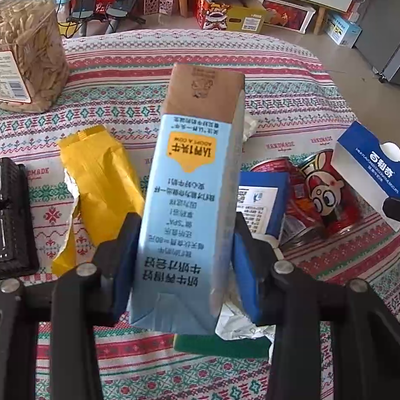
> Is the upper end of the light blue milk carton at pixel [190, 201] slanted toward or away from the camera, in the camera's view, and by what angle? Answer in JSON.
{"direction": "away", "degrees": 8}
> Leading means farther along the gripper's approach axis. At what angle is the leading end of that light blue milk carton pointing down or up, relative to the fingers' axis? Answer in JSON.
{"direction": "up", "degrees": 59}
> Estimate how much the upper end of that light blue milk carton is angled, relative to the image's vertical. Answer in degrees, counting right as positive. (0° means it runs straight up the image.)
8
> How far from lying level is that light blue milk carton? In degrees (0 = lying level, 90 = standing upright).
18 degrees
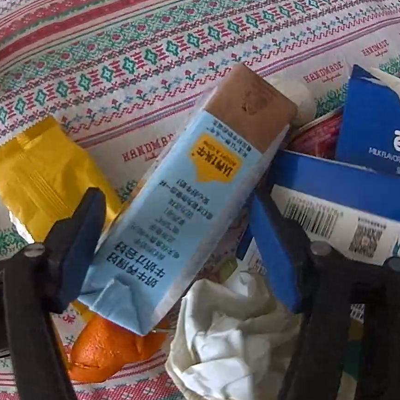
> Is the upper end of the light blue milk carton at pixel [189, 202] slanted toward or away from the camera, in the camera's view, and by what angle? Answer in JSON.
{"direction": "away", "degrees": 6}
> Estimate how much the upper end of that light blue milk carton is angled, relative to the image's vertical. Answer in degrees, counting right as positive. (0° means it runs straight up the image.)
35
